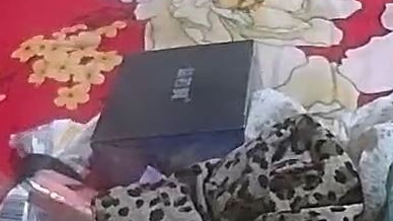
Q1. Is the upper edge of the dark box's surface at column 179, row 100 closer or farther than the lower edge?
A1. Farther.

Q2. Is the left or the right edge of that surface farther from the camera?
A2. The left edge.

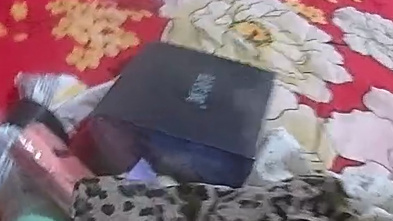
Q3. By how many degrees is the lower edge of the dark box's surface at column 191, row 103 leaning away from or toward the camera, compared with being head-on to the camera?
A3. 52 deg toward the camera.

